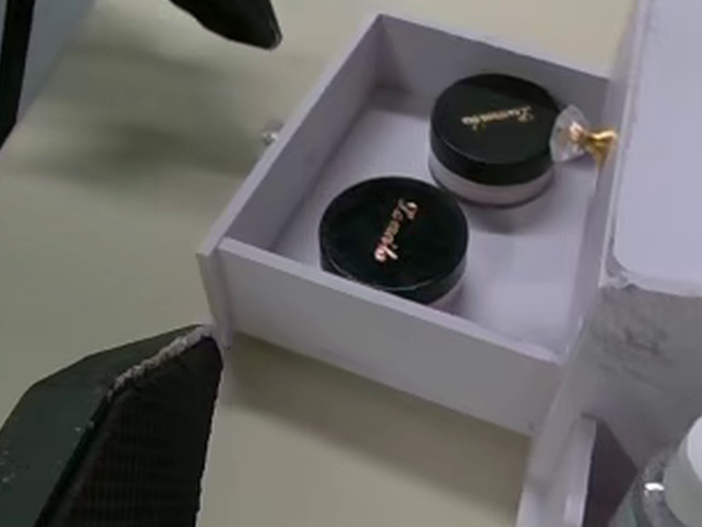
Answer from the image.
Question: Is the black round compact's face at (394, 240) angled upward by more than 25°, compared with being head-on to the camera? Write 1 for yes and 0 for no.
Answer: 1

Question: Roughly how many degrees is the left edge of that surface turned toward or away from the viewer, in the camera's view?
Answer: away by 1°

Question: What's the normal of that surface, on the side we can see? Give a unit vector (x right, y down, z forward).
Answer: x=-0.05, y=-0.60, z=-0.80

